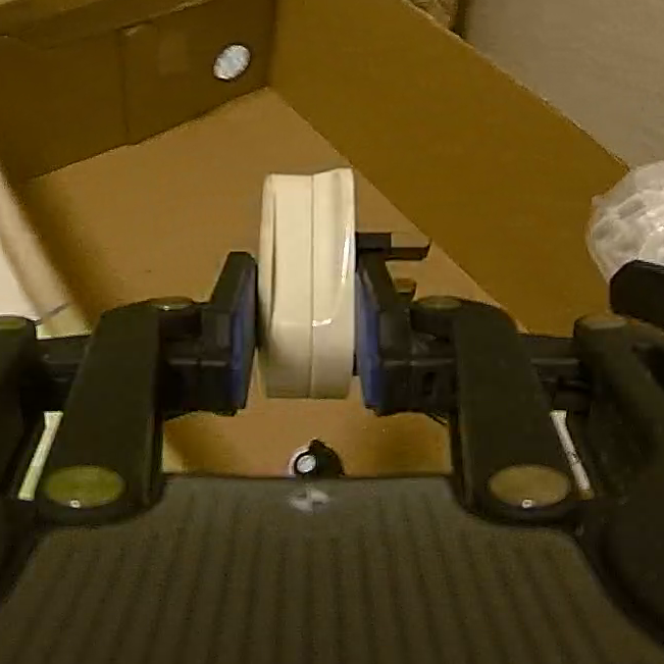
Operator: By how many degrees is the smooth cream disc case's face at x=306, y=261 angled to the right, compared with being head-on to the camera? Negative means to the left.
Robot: -4
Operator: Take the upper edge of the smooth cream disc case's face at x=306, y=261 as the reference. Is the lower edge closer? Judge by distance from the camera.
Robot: yes
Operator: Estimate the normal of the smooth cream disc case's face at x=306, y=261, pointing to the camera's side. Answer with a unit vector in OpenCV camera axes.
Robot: x=-0.04, y=-0.38, z=-0.92
